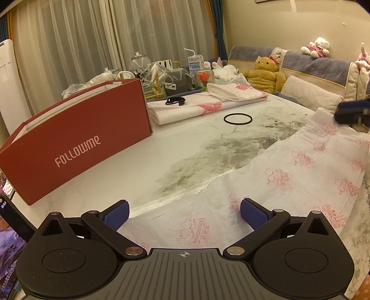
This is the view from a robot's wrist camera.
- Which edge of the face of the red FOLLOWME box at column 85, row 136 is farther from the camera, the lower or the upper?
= lower
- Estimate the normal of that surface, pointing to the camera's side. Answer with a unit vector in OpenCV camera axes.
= (0.64, 0.34, -0.69)
